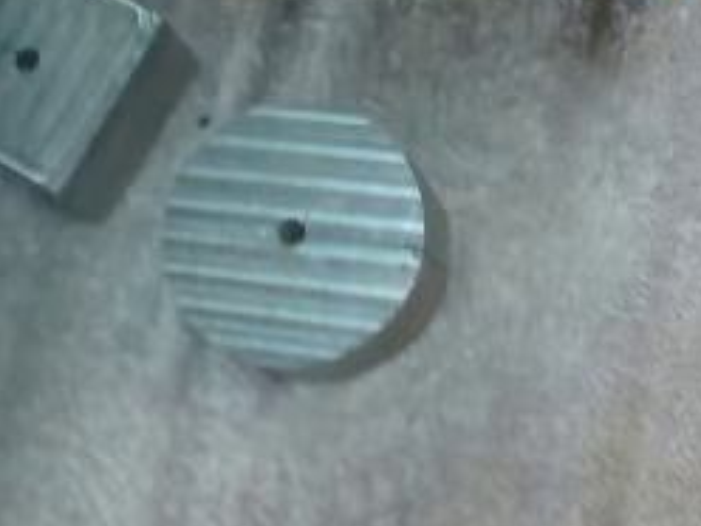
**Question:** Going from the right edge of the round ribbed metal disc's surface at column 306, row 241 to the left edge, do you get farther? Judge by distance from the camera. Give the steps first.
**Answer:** Normal (right, down, forward): x=-0.20, y=-0.12, z=-0.97
Result: yes

